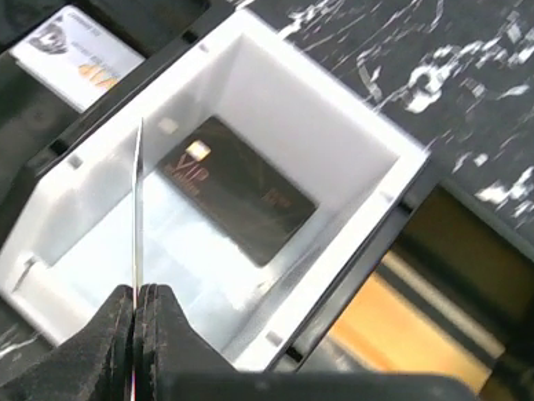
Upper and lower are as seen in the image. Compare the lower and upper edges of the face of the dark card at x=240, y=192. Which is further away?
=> Upper
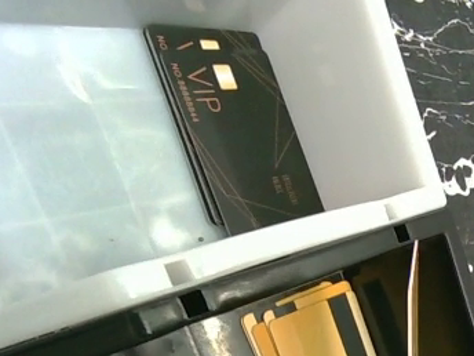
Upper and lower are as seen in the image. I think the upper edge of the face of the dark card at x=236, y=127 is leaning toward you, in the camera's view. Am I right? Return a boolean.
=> False
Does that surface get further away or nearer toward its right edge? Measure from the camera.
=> Further away
